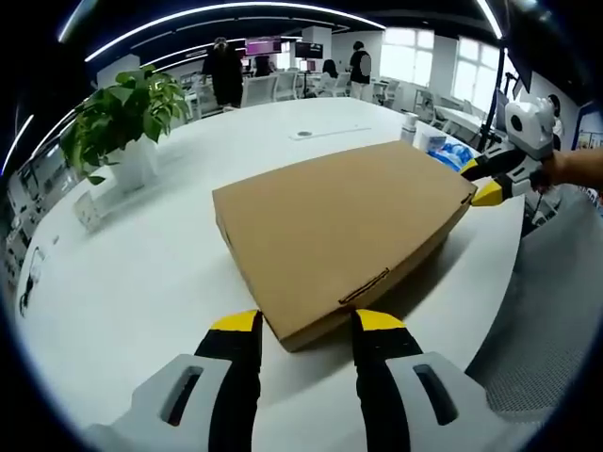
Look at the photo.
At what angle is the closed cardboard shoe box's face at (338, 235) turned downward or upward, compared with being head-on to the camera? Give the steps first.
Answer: Normal (right, down, forward): x=-0.03, y=-0.69, z=-0.72
Result: up by 41 deg
